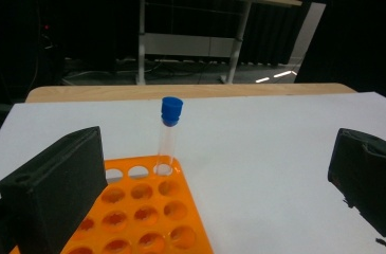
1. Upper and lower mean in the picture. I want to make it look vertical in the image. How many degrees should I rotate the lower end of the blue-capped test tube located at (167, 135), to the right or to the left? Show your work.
Ends: lower (163, 175); upper (172, 96)
Result: Turn it to the right by 7 deg
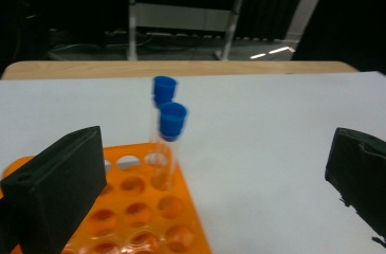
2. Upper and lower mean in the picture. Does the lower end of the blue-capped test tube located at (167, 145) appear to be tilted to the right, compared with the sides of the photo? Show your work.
Ends: lower (160, 190); upper (174, 102)
Result: No
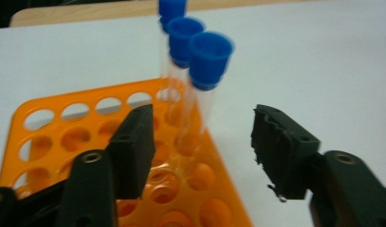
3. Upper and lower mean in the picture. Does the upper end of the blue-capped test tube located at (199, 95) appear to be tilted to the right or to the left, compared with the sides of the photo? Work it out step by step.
Ends: upper (214, 32); lower (185, 155)
Result: To the right
